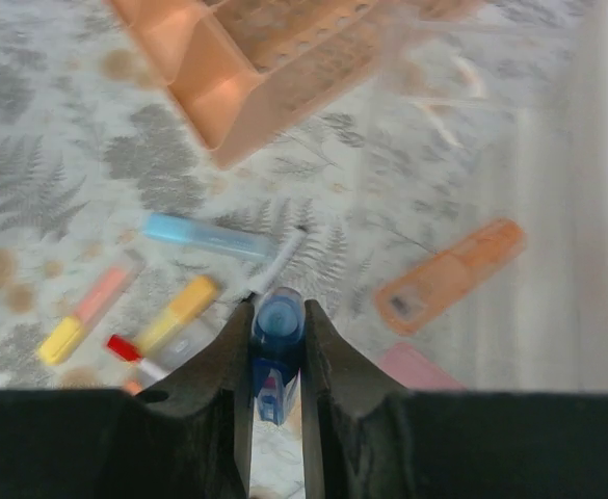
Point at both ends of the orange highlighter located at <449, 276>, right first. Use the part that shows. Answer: <519, 227> and <385, 321>
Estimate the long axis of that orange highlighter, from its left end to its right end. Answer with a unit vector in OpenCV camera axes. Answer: (0.82, -0.56, 0.11)
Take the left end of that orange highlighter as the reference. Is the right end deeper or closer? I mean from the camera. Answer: deeper
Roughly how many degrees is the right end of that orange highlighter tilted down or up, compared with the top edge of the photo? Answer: up by 35°
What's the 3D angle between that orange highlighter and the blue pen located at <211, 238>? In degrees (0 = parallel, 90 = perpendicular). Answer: 48°
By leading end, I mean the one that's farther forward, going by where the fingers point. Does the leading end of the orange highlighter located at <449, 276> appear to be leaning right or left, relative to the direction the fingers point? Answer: right
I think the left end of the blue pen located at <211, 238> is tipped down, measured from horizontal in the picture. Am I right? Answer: no
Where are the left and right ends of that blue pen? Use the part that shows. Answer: <145, 222> and <274, 253>
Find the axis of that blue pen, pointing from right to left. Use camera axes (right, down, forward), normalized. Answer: (-0.97, -0.23, 0.05)
